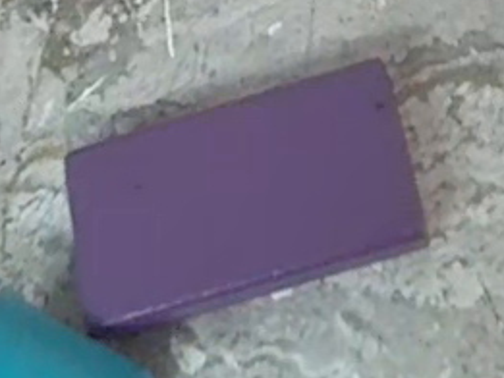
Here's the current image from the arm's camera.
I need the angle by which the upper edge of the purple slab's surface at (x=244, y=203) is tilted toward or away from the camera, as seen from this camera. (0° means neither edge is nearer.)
8° away
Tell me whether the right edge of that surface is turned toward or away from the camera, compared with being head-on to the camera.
toward
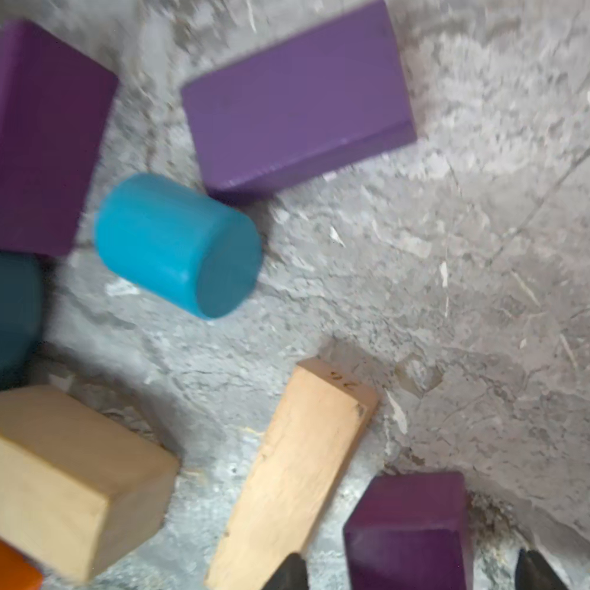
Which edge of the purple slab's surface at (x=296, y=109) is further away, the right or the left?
left
